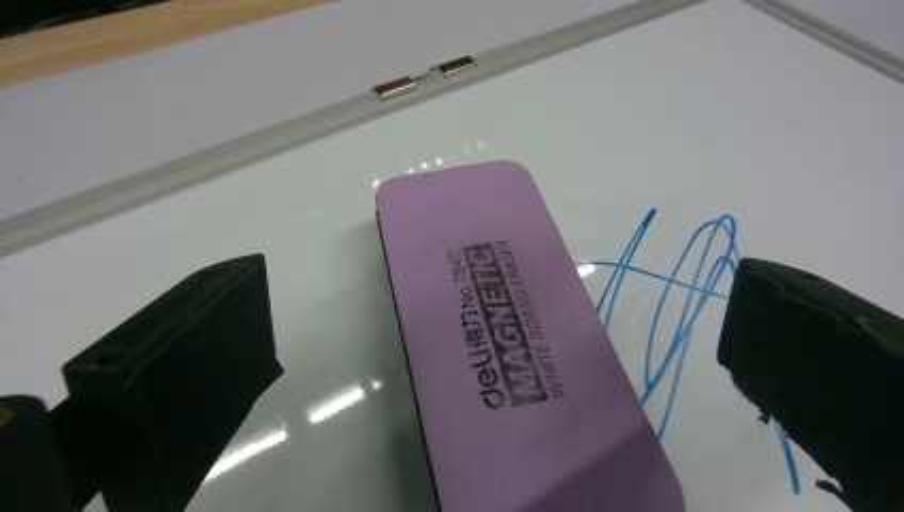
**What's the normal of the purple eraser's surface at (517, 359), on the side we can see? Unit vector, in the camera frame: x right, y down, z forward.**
(0.02, -0.59, -0.81)

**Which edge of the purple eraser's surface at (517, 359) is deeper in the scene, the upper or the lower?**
Upper.

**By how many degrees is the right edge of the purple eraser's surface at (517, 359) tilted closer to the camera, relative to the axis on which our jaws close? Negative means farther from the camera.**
-1

